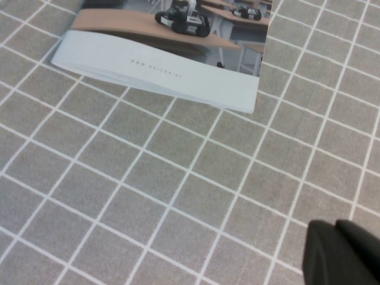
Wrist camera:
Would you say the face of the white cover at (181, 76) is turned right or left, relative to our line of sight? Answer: Right
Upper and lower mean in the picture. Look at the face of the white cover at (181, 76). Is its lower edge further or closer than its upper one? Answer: Closer
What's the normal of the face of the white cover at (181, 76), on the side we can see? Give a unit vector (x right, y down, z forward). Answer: (0.14, -0.45, -0.88)
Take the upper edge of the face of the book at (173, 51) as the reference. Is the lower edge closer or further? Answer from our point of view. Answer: Closer
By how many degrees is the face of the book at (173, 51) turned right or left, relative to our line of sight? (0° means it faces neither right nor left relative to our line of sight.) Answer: Right by 8 degrees
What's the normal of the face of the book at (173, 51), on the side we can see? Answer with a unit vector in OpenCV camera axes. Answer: (0.14, -0.46, -0.88)
